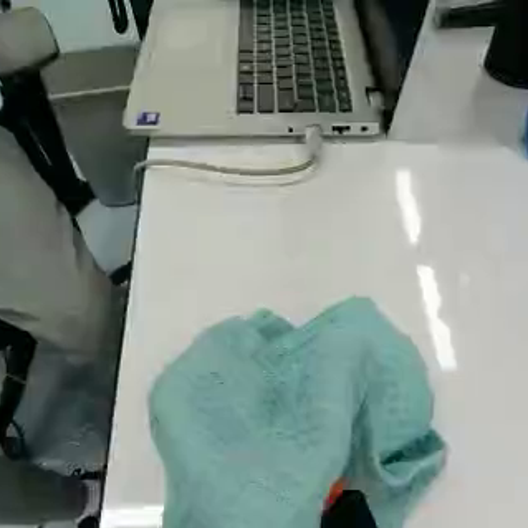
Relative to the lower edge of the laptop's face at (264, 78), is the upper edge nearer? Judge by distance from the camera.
no
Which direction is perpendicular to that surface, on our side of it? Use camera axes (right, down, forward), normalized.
x=-0.04, y=-0.69, z=-0.73
